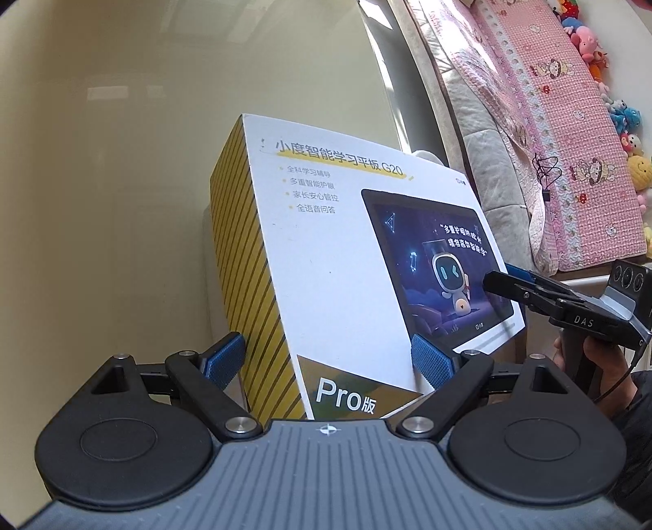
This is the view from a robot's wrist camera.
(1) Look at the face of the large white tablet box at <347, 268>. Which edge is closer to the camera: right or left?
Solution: left
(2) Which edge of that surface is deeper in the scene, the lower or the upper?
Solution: upper
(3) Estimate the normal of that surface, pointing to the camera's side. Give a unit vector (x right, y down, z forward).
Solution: (0.48, -0.39, -0.79)
